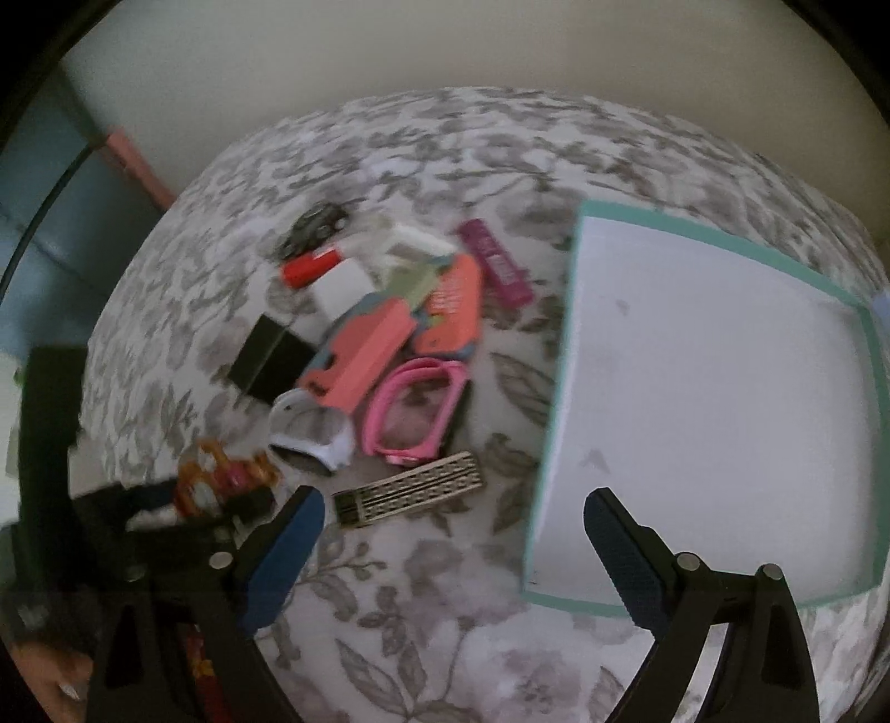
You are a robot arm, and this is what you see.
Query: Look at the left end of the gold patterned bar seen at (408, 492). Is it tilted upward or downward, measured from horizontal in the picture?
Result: downward
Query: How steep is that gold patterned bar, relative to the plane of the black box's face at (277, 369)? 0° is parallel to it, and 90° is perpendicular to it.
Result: 34 degrees
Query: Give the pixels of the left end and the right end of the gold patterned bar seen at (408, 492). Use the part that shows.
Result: (335, 515) and (479, 466)
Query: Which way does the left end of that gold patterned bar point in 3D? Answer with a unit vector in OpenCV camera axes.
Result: [-0.93, 0.37, 0.04]
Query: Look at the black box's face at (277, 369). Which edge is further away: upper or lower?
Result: the lower edge
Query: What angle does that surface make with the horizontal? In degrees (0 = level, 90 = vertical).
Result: 88 degrees
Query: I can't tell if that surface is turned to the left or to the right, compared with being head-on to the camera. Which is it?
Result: to the right
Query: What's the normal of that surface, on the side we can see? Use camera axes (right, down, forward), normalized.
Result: [0.77, 0.45, -0.45]
